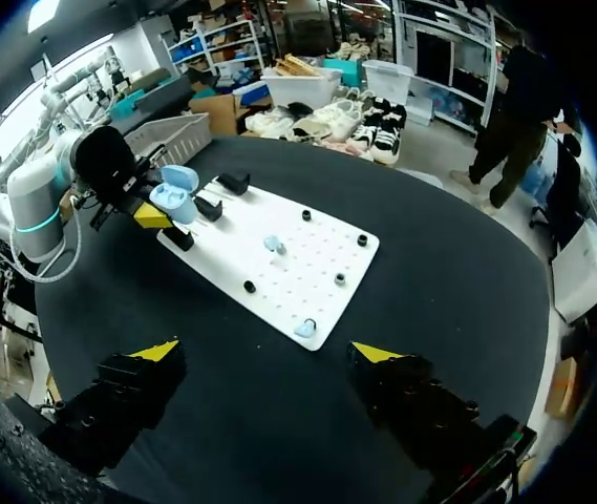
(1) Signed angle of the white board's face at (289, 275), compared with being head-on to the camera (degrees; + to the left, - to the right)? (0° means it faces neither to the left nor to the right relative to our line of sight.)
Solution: 7
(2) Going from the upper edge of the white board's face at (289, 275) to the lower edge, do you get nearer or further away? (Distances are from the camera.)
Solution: nearer
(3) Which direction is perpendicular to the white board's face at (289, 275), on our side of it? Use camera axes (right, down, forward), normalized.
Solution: x=-0.08, y=-0.54, z=-0.84
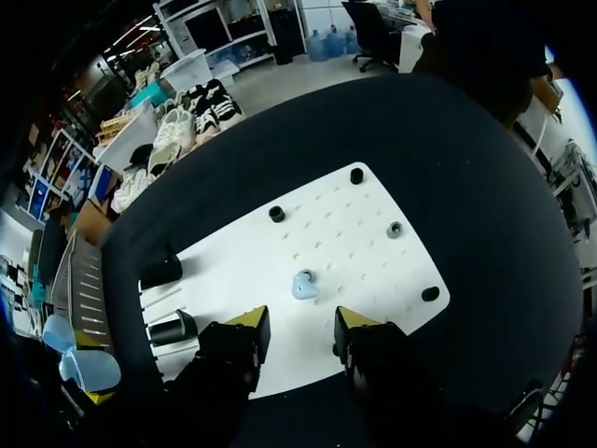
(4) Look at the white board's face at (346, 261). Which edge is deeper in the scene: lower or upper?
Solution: the upper edge
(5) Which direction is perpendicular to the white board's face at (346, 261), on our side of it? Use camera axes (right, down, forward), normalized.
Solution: x=-0.18, y=-0.40, z=-0.90
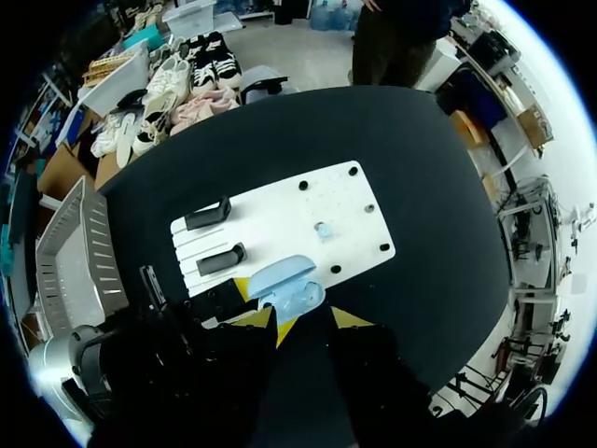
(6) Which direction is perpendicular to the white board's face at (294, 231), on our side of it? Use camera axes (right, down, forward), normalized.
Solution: x=0.10, y=-0.19, z=-0.98
